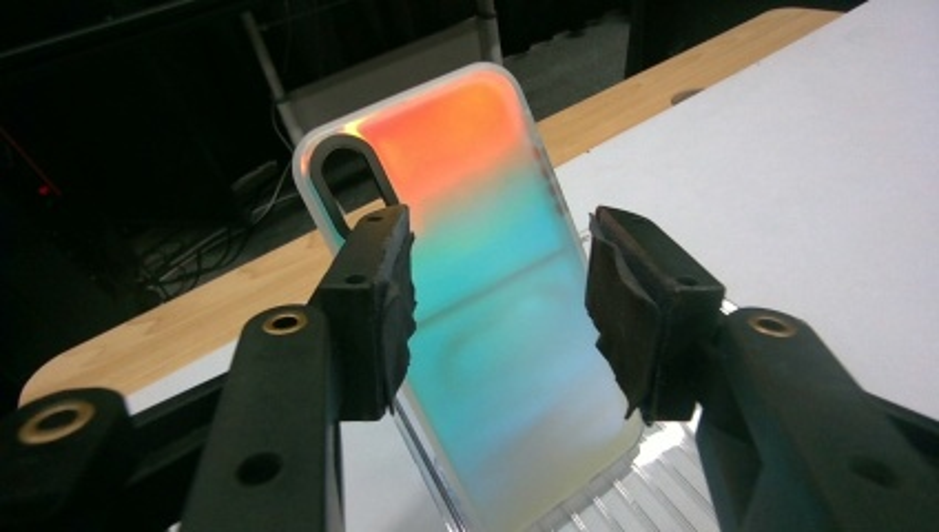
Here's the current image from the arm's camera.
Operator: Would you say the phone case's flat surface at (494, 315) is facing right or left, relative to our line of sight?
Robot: Right.
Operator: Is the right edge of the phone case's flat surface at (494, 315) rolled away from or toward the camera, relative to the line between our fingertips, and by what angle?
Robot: Away from the camera by 20 deg.
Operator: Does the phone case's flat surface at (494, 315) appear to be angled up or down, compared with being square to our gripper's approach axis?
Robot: Up.
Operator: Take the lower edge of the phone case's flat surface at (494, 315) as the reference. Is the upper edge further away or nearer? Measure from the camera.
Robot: Nearer.
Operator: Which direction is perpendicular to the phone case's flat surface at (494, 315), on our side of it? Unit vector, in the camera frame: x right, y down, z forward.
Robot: x=0.34, y=0.12, z=-0.93
